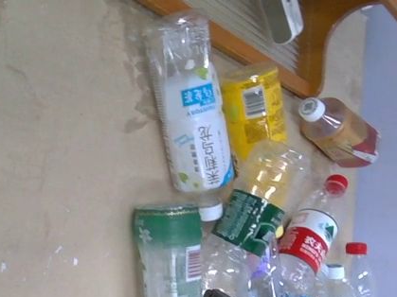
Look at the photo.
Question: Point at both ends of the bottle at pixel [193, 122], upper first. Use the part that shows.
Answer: [173, 14] and [210, 221]

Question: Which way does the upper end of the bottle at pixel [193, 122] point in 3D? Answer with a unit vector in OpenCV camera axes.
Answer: (-0.19, -0.97, -0.15)

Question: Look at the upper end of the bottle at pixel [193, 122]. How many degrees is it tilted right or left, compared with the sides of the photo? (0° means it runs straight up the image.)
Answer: 10 degrees left.

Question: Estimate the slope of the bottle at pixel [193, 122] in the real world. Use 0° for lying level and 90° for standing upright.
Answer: 3 degrees.

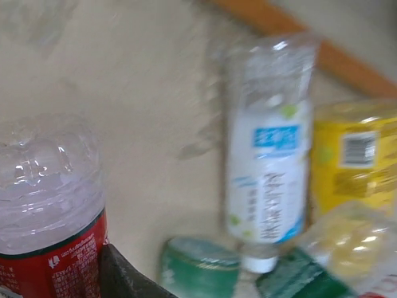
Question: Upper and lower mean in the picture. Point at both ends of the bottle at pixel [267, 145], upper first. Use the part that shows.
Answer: [271, 37] and [262, 245]

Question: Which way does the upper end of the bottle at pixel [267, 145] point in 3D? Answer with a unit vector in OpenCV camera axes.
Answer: (-0.03, -0.98, -0.18)

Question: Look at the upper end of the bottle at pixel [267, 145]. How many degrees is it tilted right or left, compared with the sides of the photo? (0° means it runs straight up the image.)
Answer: 3 degrees right.

